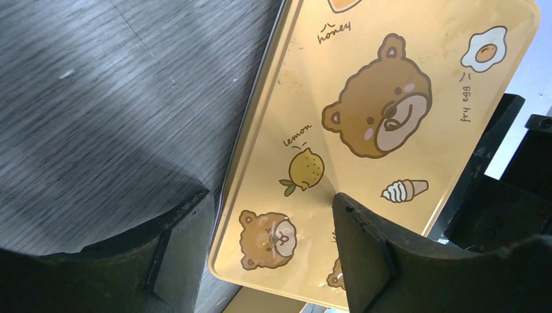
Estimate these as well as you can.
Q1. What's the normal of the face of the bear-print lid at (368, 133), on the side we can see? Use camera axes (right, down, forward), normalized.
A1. x=0.12, y=0.35, z=-0.93

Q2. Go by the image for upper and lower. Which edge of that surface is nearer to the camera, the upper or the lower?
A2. upper

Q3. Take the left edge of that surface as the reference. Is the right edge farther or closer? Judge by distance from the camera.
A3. farther

